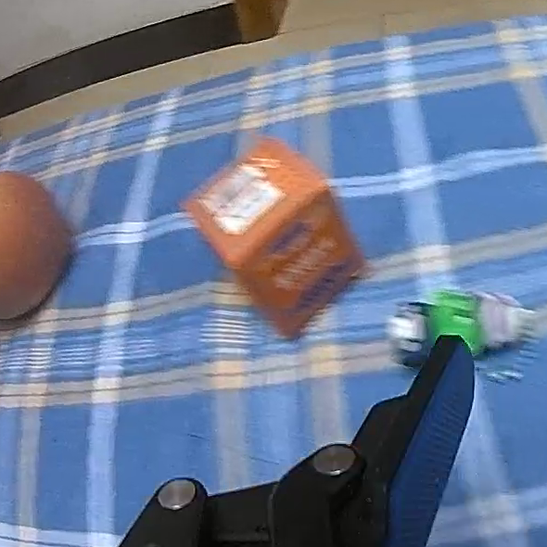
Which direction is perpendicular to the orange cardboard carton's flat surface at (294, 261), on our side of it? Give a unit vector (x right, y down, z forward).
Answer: x=0.49, y=0.49, z=-0.72
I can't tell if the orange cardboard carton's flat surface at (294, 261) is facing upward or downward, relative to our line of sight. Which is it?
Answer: Down.
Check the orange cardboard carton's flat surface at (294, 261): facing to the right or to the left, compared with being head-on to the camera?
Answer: Right.
